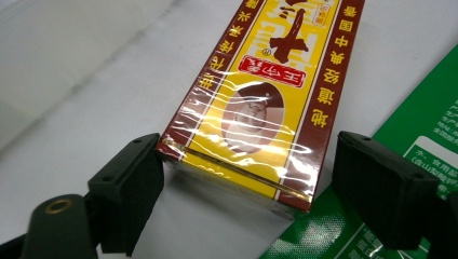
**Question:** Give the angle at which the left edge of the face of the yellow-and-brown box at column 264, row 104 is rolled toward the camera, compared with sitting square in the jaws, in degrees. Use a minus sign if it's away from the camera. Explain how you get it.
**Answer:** Normal (right, down, forward): (-0.04, -0.42, -0.91)
Line between the fingertips: (1.00, 0.01, 0.01)
Result: -3

